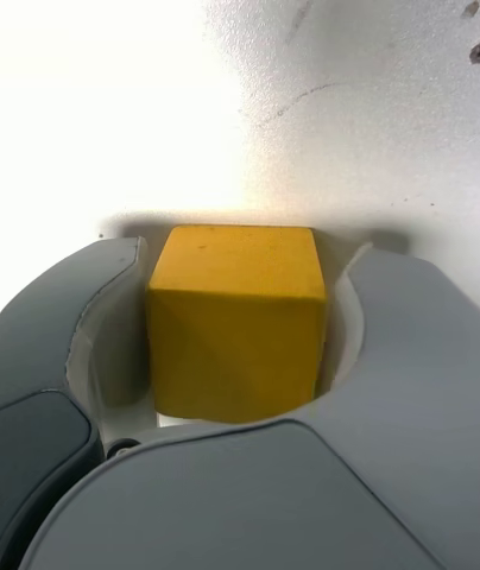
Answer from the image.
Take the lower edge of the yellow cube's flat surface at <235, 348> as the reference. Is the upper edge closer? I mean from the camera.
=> Yes
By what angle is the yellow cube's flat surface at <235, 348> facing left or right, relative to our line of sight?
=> 4 deg left
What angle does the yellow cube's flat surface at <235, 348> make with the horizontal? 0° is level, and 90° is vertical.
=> 5 deg
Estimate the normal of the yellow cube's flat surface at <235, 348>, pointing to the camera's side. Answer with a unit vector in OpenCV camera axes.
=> [-0.04, 0.39, -0.92]
